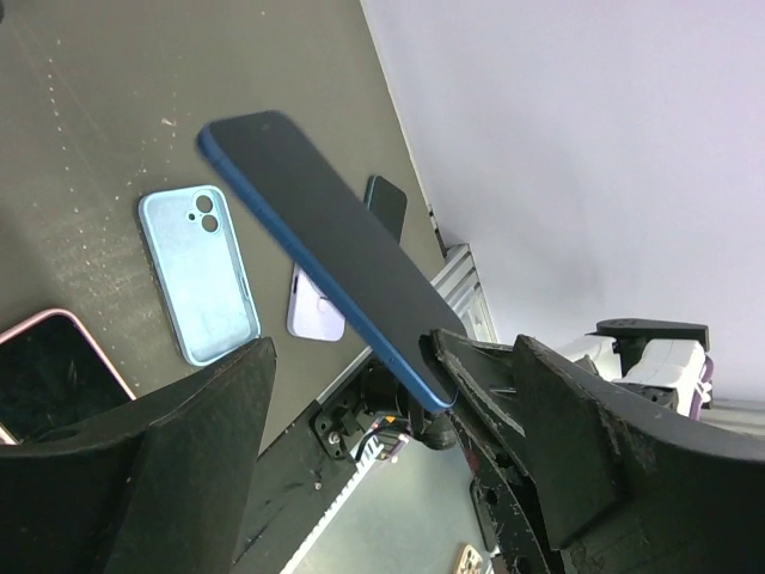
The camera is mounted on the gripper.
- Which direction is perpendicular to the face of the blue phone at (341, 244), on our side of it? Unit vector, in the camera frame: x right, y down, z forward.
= x=0.73, y=-0.50, z=-0.47
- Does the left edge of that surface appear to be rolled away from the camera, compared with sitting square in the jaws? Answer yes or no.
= No.
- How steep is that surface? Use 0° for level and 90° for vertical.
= 29°.
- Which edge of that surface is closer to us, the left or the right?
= Left.
